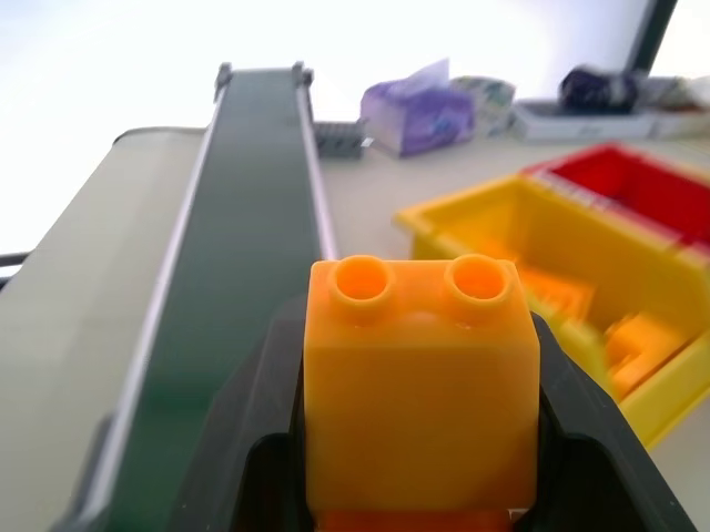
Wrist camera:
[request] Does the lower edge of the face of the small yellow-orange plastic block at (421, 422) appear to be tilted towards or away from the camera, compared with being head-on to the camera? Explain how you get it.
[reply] Normal (right, down, forward): [-0.03, 0.10, -0.99]
Result: Away.
